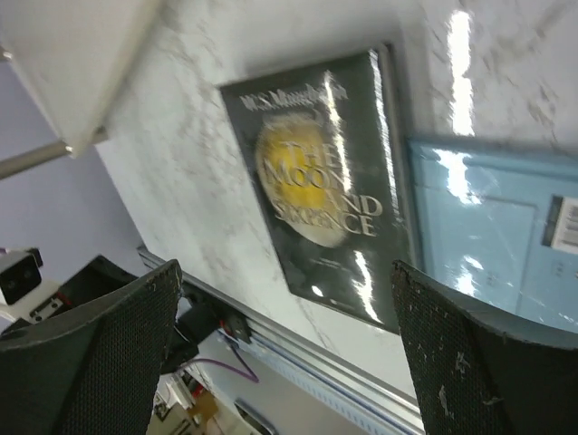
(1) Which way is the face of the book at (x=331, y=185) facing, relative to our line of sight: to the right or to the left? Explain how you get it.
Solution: Normal (right, down, forward): [-0.66, 0.49, -0.57]
Result: Left
